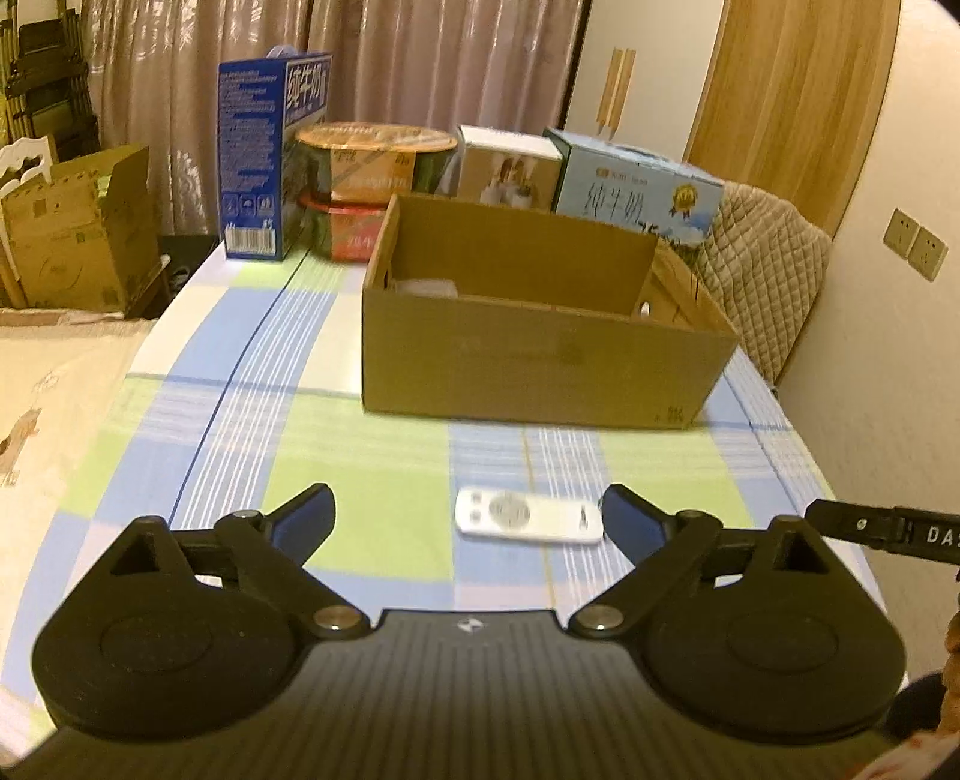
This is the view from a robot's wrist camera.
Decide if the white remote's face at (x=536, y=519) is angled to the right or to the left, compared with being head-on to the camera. To the right.
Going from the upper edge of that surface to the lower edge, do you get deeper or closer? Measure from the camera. Closer.
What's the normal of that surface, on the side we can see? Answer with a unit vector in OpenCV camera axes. x=0.18, y=-0.71, z=-0.68
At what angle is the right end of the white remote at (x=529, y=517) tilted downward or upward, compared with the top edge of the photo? 8° downward.
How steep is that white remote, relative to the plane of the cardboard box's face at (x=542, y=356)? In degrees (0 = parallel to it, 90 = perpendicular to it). 8°.
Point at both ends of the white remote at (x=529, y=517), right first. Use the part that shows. (x=604, y=526) and (x=455, y=505)
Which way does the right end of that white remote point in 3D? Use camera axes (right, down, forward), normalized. x=0.98, y=0.18, z=0.06
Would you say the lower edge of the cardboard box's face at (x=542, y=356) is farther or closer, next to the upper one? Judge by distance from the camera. Farther.
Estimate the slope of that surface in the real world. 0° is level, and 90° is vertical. 88°.
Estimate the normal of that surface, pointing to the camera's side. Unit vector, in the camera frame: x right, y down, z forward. x=0.05, y=0.70, z=-0.71
